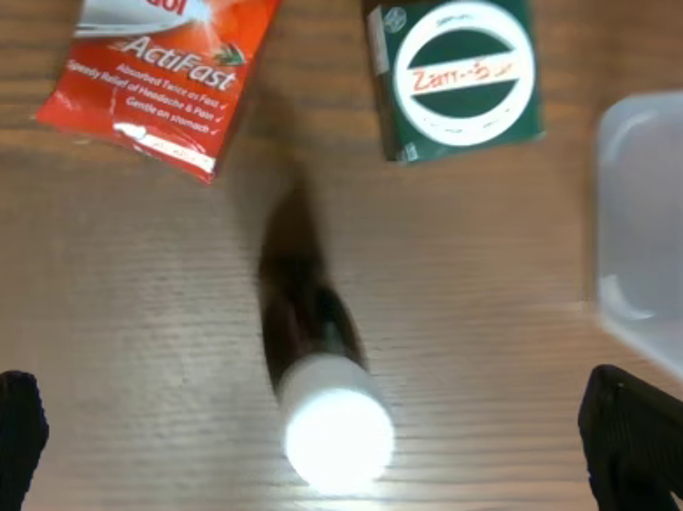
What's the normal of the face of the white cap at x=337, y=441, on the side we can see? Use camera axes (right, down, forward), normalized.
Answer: (0.21, 0.22, -0.95)
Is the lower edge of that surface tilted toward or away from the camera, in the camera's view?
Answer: Away.
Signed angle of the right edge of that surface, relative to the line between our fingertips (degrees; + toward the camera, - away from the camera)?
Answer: -8
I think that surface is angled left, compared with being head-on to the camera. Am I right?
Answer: No.
